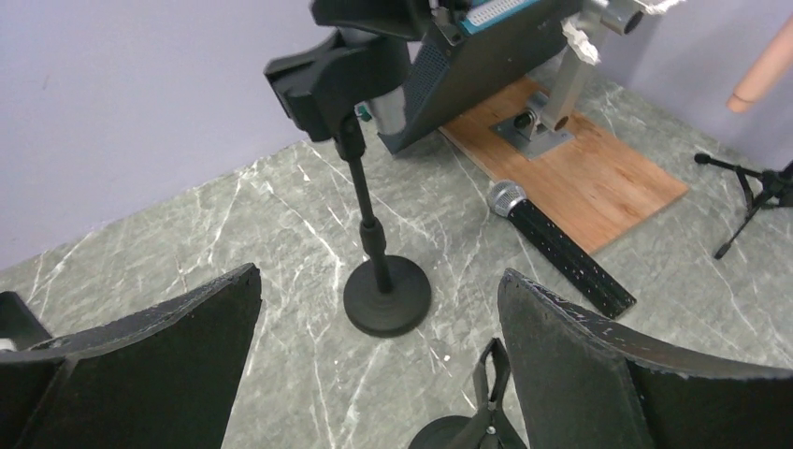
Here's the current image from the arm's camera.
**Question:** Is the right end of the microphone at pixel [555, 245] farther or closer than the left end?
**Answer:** Closer.

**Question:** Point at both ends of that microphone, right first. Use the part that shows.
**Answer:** [624, 311] and [493, 186]

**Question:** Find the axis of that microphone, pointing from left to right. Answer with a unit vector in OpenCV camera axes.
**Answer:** (0.54, 0.68, -0.50)

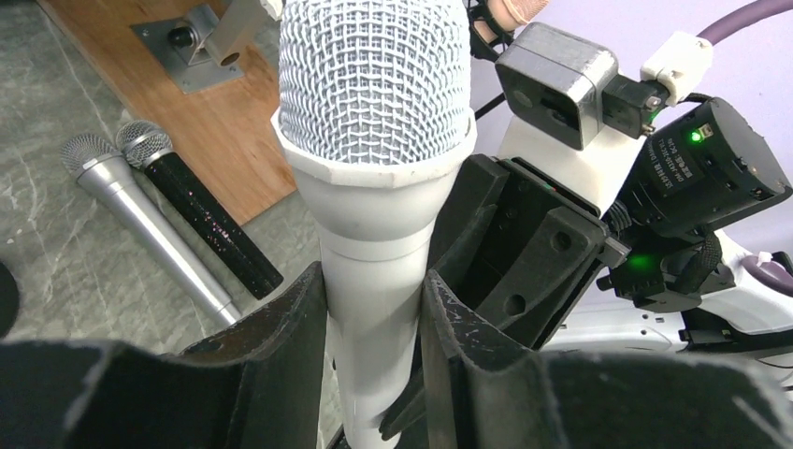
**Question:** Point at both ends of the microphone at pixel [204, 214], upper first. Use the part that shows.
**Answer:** [125, 125] and [272, 291]

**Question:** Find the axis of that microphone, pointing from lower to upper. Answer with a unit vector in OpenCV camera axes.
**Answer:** (-0.59, -0.78, -0.22)

